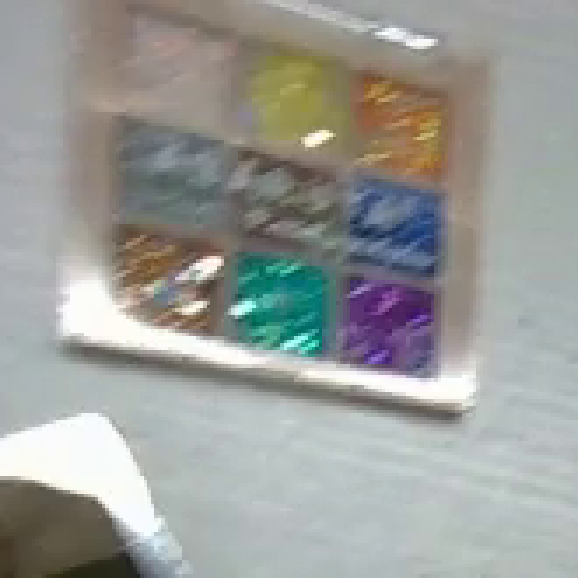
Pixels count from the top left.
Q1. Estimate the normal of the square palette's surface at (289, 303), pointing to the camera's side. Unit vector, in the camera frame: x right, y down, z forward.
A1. [0.07, -0.26, -0.96]

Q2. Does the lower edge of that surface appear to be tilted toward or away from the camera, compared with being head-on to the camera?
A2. Toward

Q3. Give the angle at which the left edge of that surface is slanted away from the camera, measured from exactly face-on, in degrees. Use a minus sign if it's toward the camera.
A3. -4

